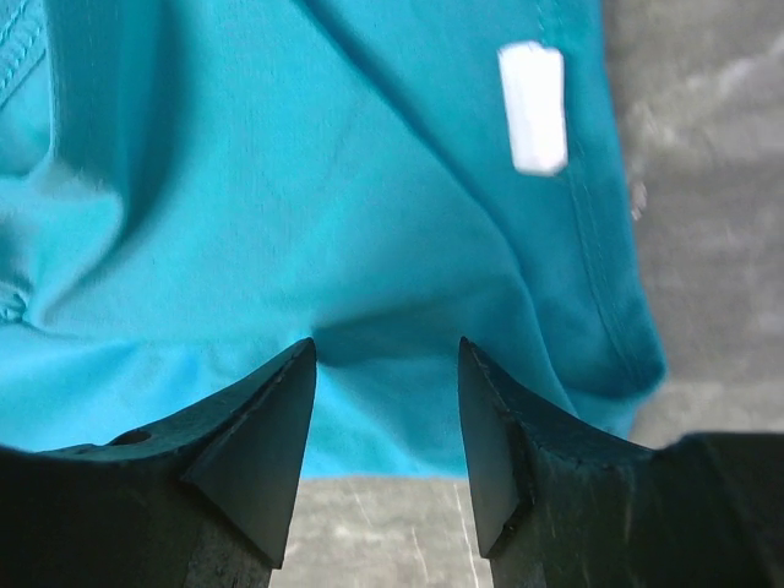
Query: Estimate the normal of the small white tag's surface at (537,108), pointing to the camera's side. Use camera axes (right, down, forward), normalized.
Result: [-0.23, 0.48, -0.84]
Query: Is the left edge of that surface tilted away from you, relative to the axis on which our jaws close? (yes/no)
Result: Yes
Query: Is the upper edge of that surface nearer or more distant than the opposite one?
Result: Nearer
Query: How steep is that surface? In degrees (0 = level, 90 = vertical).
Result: 2°
